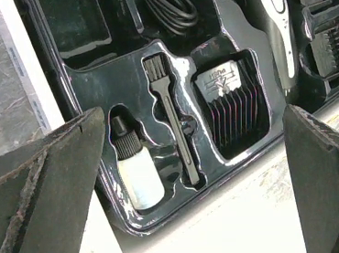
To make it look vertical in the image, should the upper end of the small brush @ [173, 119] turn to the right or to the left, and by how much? turn it right by 19°
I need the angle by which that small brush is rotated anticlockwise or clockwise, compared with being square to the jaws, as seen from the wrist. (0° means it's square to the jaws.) anticlockwise by 23°
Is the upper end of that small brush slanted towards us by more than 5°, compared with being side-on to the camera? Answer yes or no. yes
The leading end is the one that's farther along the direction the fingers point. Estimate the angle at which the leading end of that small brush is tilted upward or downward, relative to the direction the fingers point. up by 48°
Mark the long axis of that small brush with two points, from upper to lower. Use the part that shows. [151, 56] and [195, 184]
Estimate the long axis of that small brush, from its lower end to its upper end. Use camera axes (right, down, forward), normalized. (-0.32, -0.91, -0.26)
